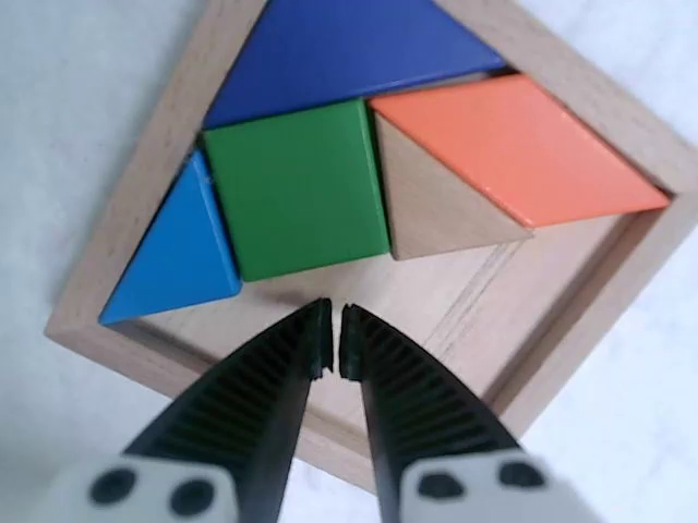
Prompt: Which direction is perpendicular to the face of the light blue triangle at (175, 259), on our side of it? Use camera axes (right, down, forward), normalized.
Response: (0.01, 0.26, -0.97)

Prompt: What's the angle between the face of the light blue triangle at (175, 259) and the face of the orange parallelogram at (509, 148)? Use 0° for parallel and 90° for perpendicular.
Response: 3 deg.

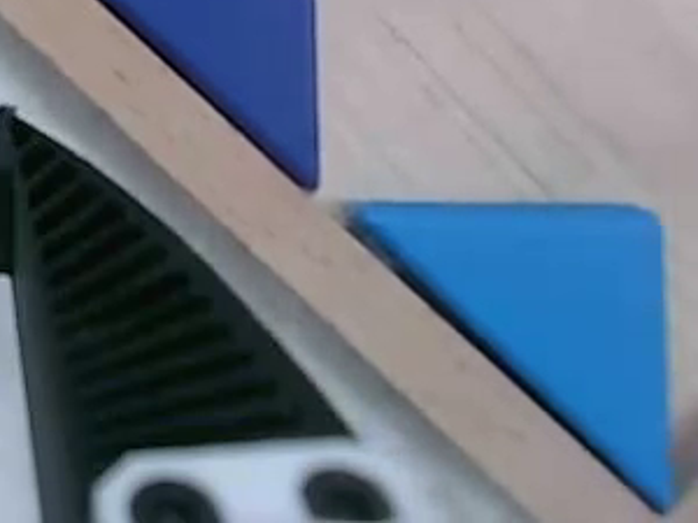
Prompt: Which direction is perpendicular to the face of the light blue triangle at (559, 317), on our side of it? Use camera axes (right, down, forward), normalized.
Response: (0.24, 0.19, -0.95)

